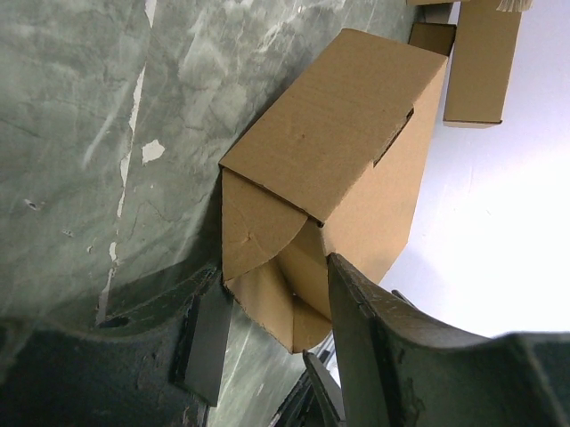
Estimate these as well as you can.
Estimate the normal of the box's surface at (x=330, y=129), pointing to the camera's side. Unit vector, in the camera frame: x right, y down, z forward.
x=-0.16, y=-0.44, z=-0.88

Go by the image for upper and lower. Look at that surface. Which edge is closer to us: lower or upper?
the lower edge

